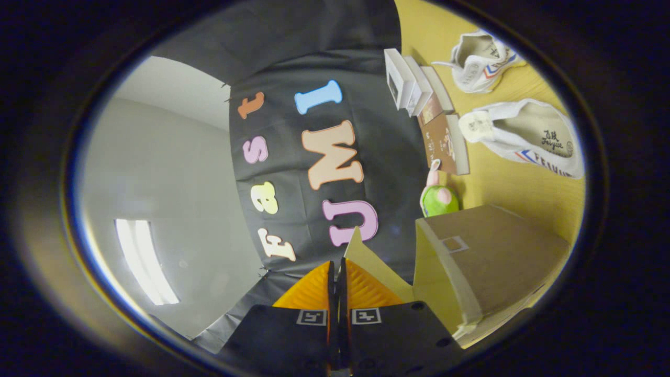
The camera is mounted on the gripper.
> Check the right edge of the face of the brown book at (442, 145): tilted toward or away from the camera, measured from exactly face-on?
toward
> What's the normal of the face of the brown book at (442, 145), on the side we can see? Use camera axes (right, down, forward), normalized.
[-0.95, 0.12, 0.30]
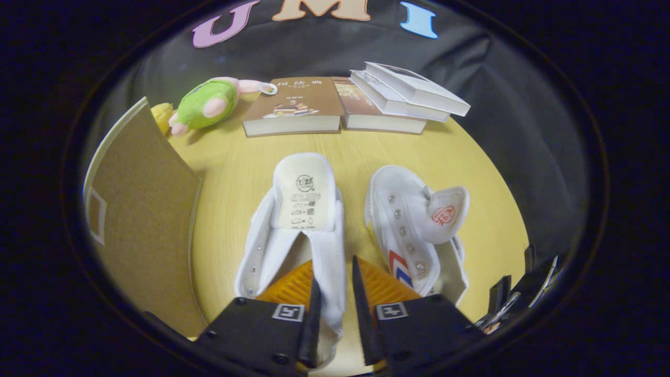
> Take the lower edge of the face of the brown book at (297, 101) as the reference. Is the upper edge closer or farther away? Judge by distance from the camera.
farther away
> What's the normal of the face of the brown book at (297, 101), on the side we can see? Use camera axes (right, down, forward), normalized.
[0.10, -0.52, -0.85]
